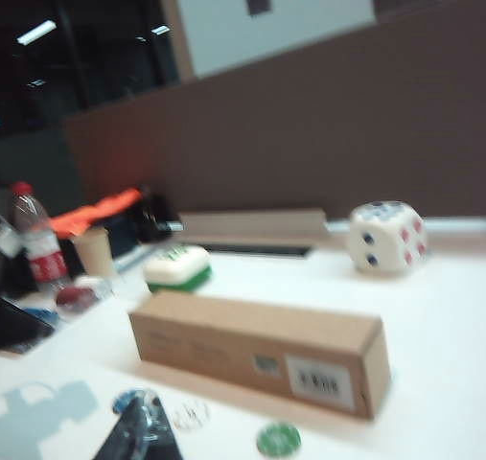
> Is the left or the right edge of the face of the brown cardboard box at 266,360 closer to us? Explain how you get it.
Normal (right, down, forward): [-0.53, 0.30, -0.80]
Result: right
